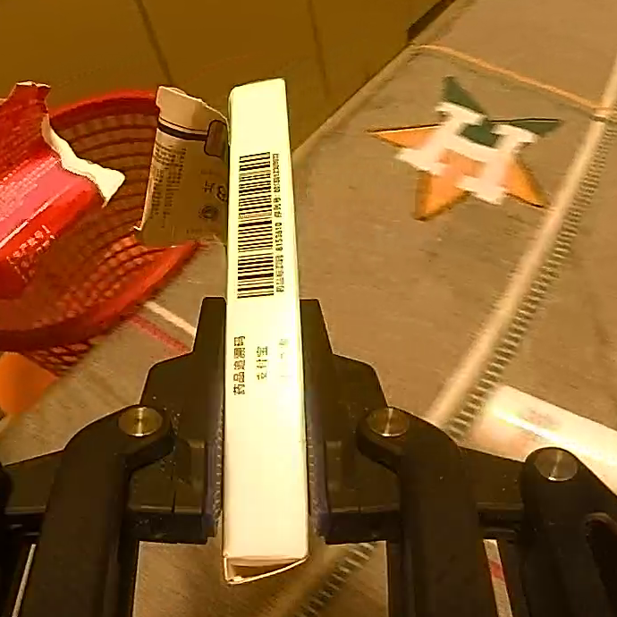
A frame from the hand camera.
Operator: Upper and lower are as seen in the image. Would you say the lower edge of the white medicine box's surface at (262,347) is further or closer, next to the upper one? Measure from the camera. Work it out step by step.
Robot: Normal (right, down, forward): x=-0.07, y=-0.42, z=-0.90
Result: Closer.
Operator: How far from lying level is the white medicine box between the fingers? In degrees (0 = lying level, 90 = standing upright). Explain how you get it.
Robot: Ends: upper (258,80); lower (266,582)
Axis, lower to upper (right, down, forward): x=-0.06, y=-0.90, z=0.43
Up: x=-0.13, y=-0.48, z=-0.86
Result: 4 degrees.
